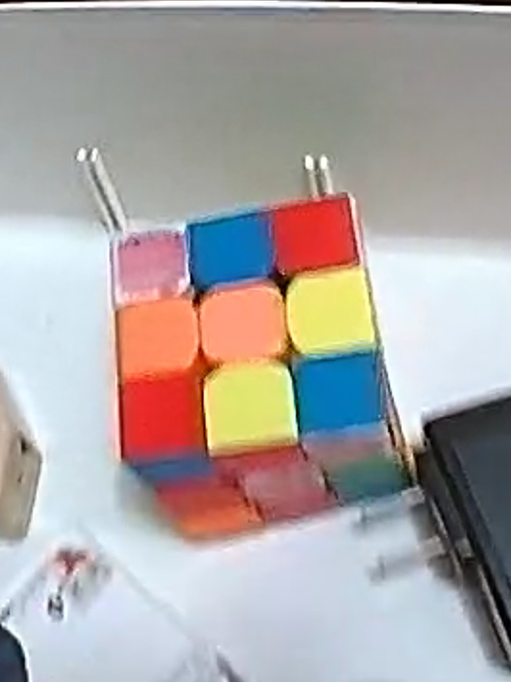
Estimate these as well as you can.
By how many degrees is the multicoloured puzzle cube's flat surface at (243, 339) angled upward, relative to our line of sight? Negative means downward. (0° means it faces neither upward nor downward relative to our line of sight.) 26
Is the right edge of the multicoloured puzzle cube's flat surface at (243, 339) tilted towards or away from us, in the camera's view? Towards.
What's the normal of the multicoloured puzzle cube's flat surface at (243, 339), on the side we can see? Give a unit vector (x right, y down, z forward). [-0.18, -0.43, -0.89]
